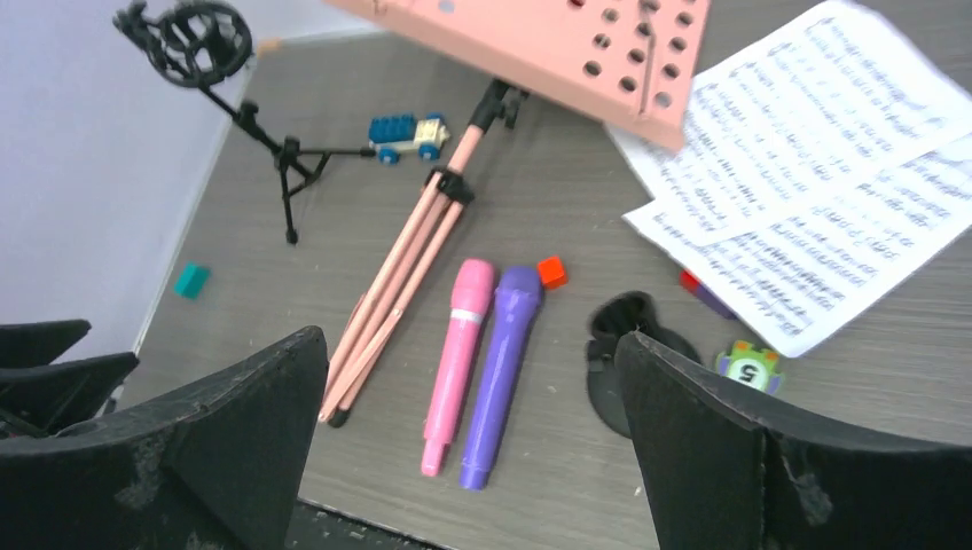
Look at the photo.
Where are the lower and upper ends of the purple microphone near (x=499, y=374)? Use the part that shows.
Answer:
(x=471, y=490) and (x=524, y=265)
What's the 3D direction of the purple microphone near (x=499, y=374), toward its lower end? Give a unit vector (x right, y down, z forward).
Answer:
x=-0.24, y=0.95, z=-0.19
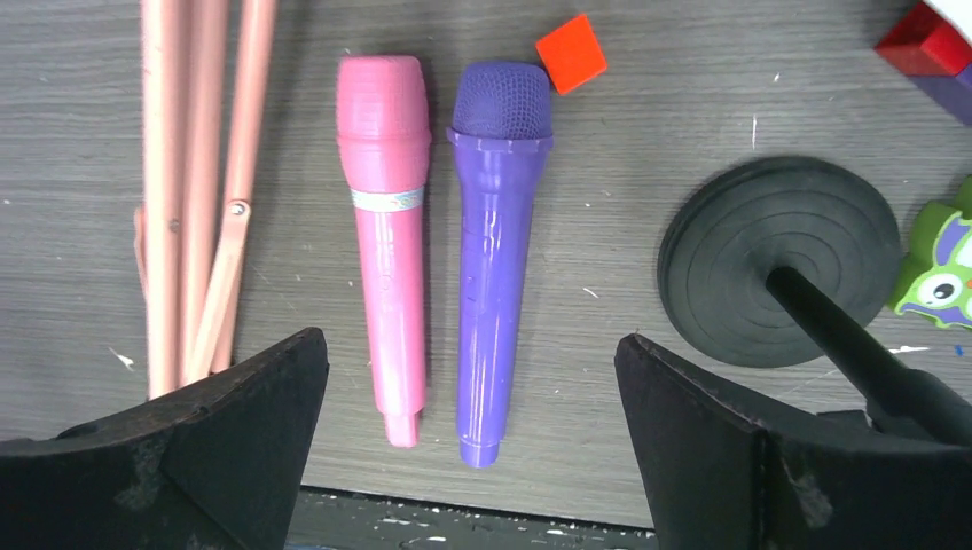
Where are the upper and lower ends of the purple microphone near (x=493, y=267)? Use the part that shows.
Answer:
(x=507, y=62) and (x=480, y=467)
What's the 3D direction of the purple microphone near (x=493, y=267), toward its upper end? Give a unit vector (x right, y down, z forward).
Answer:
x=0.05, y=-0.88, z=-0.46
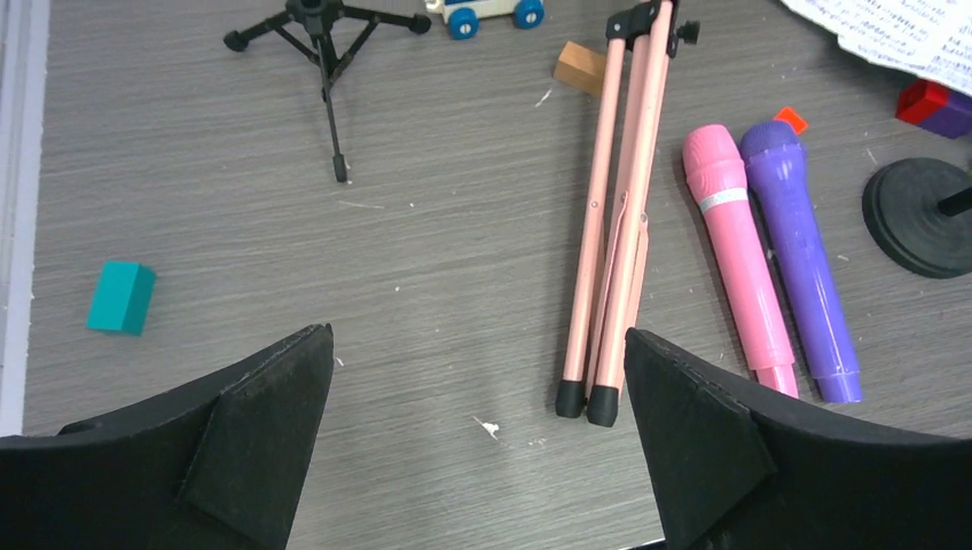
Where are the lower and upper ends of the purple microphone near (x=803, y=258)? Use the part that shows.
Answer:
(x=845, y=402) and (x=762, y=123)
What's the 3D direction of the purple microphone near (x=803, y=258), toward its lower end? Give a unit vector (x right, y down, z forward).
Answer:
x=0.15, y=0.96, z=-0.22
